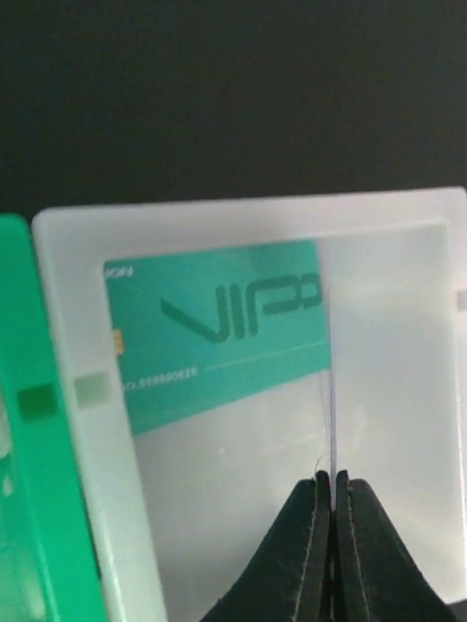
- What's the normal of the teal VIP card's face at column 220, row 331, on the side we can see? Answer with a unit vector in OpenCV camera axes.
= (0.43, 0.10, -0.90)
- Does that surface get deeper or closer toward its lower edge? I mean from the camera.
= deeper
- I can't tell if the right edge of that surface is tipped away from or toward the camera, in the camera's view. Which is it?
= away
